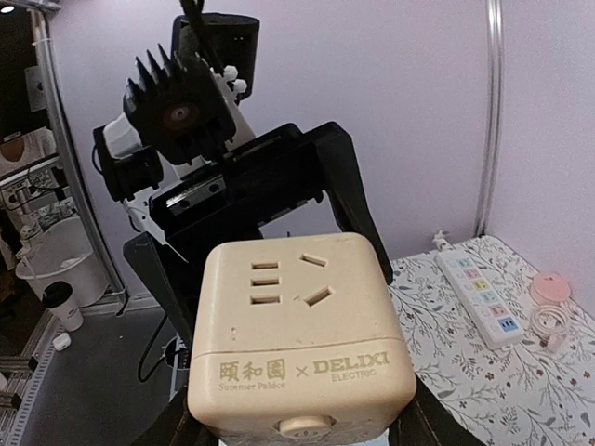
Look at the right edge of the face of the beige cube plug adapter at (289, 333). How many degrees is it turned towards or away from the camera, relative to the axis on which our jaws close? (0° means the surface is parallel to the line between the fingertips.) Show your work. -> Normal (right, down, forward): [-0.04, -0.77, -0.64]
Line between the fingertips: [1.00, -0.02, -0.01]
Result: Towards by 1°.
